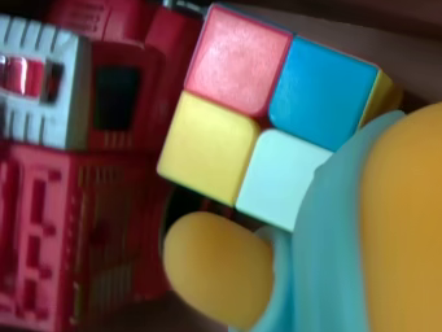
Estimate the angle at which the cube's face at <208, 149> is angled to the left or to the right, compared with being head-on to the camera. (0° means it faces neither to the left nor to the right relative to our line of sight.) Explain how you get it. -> Normal (right, down, forward): (-0.47, 0.05, -0.88)
Result: 29 deg to the left.
